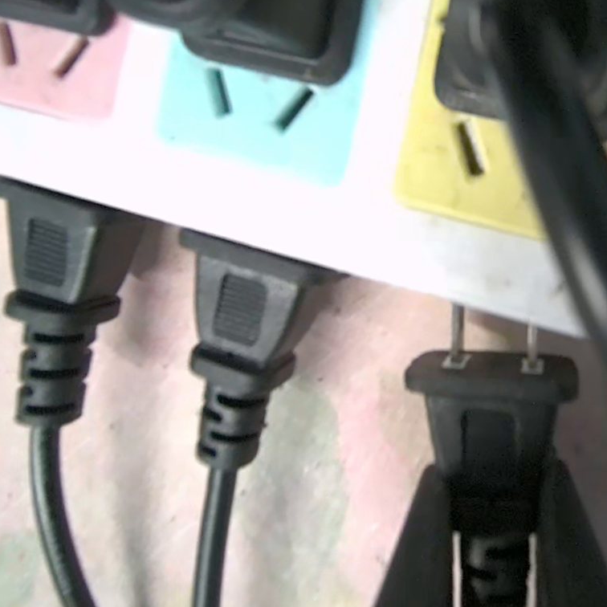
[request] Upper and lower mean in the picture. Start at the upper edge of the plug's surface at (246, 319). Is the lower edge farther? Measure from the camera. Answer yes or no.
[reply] yes
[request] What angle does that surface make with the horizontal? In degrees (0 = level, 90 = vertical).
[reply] 12 degrees
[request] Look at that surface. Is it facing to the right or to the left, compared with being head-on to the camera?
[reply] to the left
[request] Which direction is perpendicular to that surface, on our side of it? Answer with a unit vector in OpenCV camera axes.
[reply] (-0.42, 0.38, -0.83)
